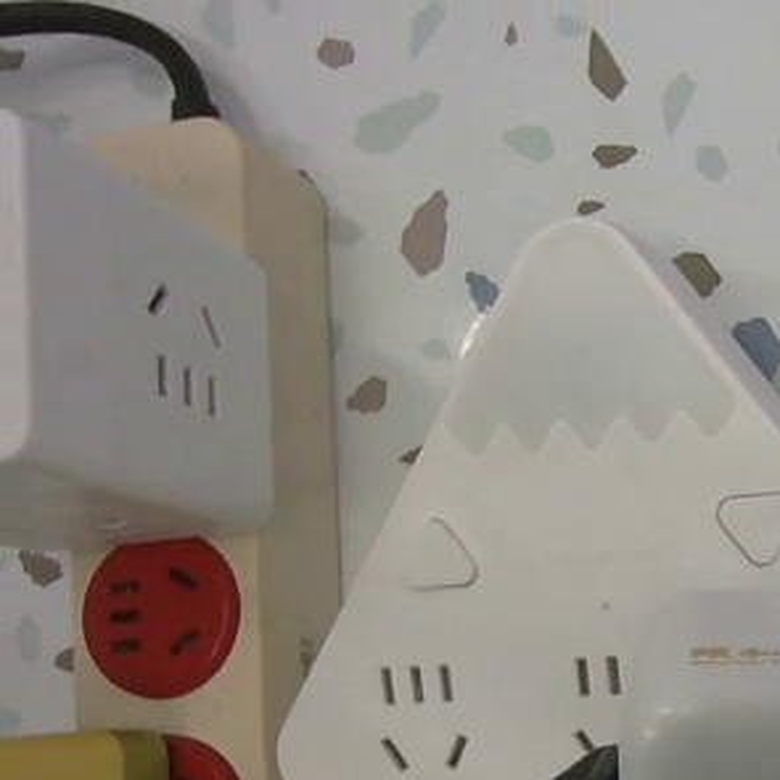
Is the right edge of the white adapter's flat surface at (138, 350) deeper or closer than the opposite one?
Deeper

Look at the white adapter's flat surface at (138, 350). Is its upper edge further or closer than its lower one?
Further

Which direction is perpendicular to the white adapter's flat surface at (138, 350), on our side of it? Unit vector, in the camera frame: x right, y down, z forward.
[0.87, -0.15, -0.47]

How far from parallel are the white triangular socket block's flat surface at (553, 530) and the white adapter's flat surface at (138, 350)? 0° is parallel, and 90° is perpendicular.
88 degrees

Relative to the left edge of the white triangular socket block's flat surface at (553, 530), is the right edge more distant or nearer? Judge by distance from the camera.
Nearer

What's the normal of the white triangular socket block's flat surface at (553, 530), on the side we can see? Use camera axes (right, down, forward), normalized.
[-0.52, -0.08, -0.85]

